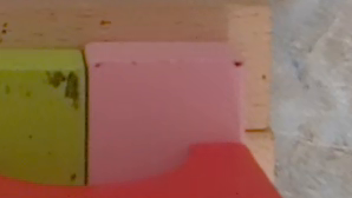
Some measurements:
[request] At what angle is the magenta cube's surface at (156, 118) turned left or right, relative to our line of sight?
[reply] right by 9°
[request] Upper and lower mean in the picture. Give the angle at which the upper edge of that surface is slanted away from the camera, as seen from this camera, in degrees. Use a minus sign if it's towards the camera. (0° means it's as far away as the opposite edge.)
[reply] 4
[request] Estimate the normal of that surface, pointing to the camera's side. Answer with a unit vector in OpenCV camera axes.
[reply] x=0.18, y=-0.09, z=-0.98
